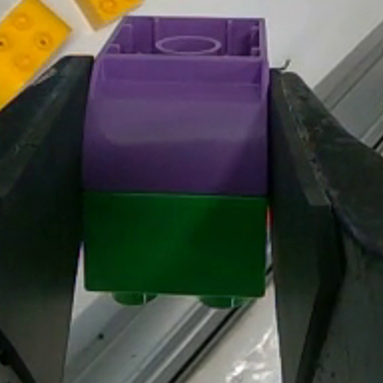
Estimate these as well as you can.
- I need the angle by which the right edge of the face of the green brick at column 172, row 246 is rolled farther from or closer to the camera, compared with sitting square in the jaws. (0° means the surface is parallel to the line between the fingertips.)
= closer by 2 deg
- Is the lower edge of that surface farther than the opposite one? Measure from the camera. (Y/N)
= Y
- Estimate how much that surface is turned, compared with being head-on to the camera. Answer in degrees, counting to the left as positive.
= 5
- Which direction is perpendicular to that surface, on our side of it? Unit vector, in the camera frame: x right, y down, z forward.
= (-0.06, 0.46, -0.89)
